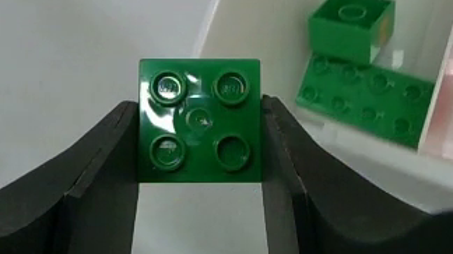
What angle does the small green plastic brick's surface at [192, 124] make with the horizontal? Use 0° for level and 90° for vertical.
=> 30 degrees
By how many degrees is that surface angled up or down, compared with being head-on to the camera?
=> 1 degree down
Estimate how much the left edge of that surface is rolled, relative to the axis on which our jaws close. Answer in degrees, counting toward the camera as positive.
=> 2
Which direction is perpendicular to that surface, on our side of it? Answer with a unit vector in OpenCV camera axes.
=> x=0.04, y=0.03, z=-1.00
